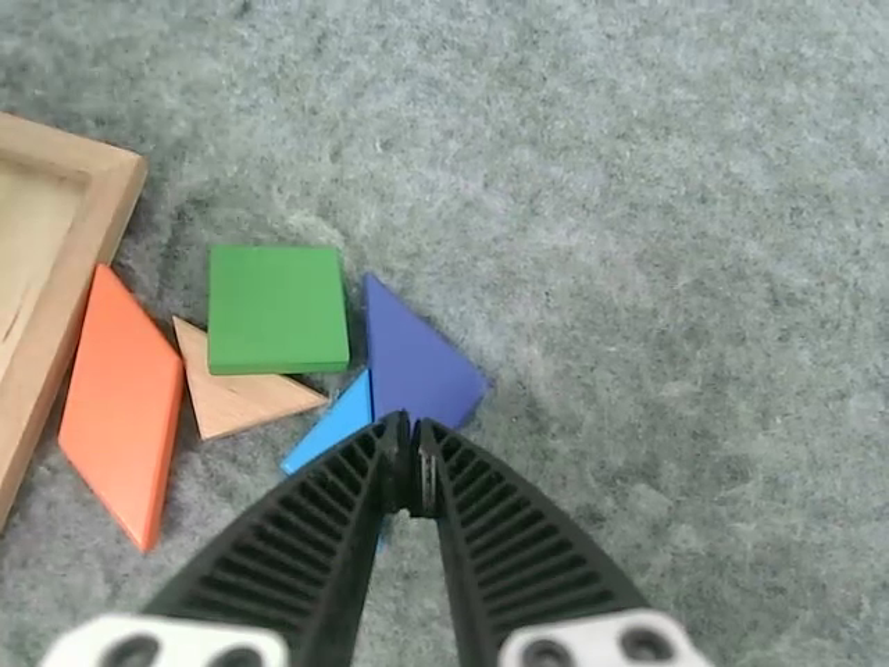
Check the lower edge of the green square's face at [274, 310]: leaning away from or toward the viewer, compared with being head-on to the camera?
Toward
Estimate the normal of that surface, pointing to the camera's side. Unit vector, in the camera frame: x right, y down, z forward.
(0.21, -0.36, -0.91)
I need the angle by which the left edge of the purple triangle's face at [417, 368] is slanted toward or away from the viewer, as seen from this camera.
Toward by 8°
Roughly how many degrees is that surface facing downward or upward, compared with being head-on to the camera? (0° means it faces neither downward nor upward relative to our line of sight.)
Up by 12°
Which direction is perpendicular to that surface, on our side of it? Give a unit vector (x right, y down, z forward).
(0.19, -0.26, -0.95)
